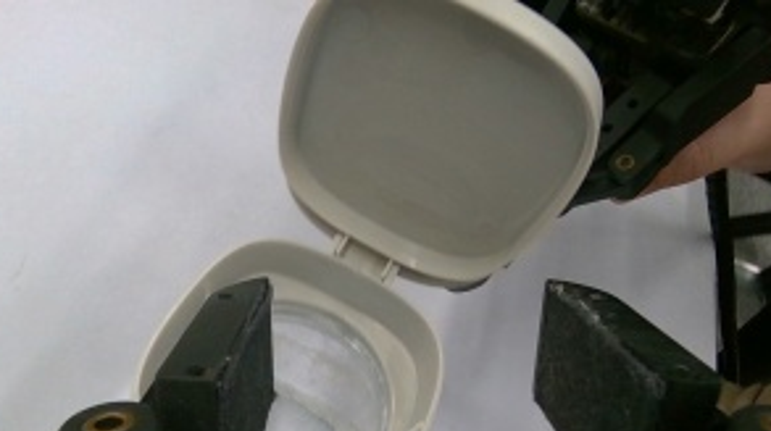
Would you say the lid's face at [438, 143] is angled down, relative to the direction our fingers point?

yep

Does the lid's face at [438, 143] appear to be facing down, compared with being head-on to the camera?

yep

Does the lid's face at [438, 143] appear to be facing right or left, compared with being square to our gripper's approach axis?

left

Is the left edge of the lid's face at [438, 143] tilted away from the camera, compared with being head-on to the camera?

yep

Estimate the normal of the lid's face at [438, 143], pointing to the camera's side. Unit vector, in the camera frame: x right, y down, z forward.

[-0.31, 0.58, -0.75]

